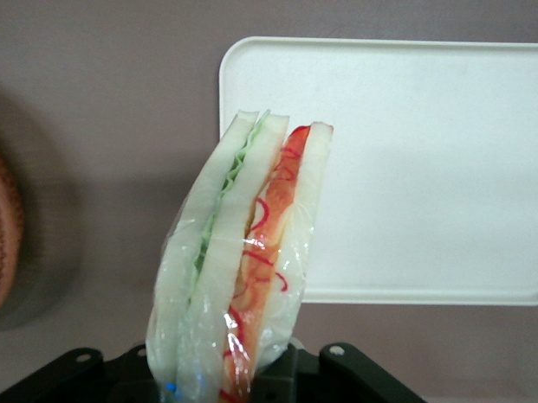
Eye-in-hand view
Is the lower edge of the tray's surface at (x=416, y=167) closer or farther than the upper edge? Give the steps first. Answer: Normal (right, down, forward): (0.01, 0.24, -0.97)
Result: farther
